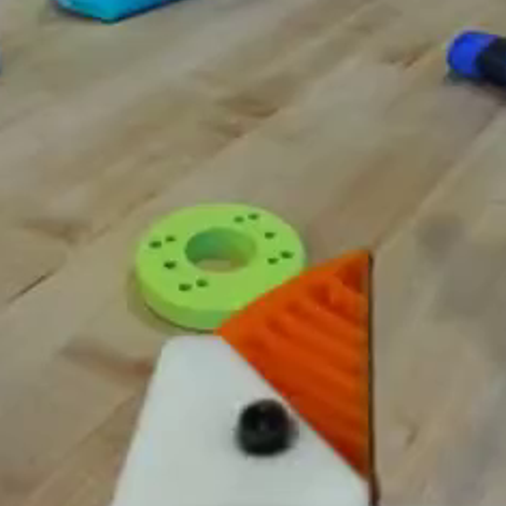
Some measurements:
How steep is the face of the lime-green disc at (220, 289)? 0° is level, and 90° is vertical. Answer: 1 deg
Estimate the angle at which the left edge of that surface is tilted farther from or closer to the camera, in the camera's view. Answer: 2 deg farther from the camera
